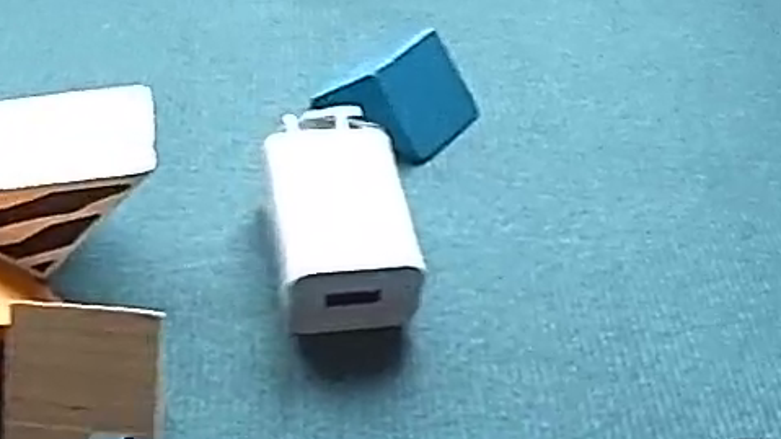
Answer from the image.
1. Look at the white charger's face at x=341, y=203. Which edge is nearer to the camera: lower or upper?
The lower edge.
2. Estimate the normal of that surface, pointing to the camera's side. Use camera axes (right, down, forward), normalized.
[0.09, -0.67, -0.74]
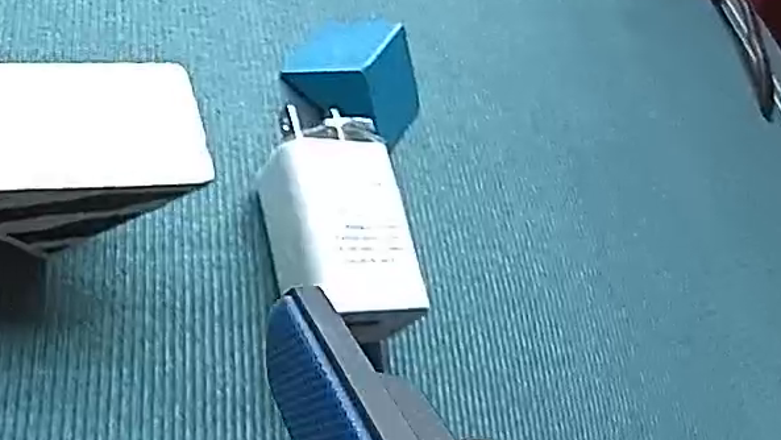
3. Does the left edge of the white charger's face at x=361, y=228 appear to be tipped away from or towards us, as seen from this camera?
Towards us.
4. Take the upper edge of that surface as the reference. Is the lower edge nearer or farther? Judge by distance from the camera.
Nearer.
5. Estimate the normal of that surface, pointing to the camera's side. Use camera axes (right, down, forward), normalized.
[0.50, -0.47, -0.73]
